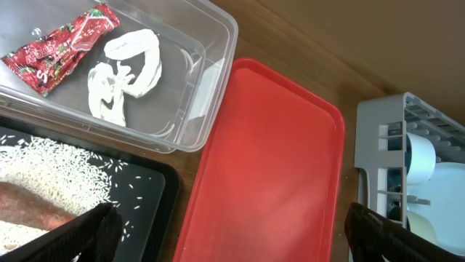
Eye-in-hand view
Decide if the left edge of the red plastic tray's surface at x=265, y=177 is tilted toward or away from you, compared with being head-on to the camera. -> toward
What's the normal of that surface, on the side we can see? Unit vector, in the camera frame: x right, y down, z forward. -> (0.46, -0.14, -0.87)
